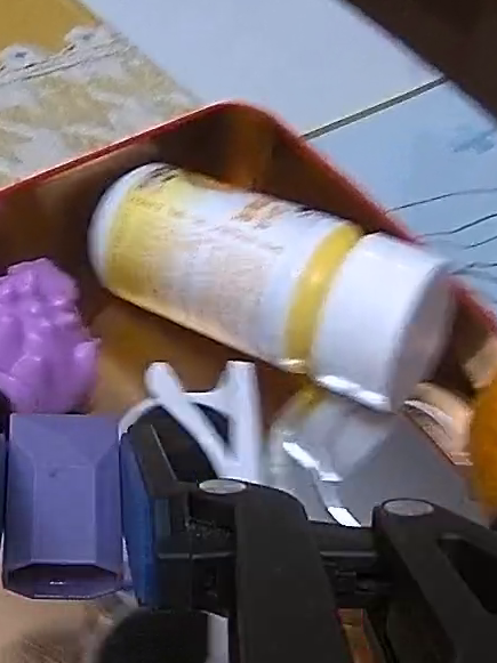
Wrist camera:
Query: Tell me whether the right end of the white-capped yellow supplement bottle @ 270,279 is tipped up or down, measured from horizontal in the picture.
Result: Down
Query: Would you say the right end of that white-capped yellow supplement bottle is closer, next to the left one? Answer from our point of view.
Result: Yes
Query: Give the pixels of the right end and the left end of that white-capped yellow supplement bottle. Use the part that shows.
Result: 442,352 and 96,208
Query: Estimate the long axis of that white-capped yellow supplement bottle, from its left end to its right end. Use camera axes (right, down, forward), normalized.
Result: x=0.81, y=0.38, z=-0.44
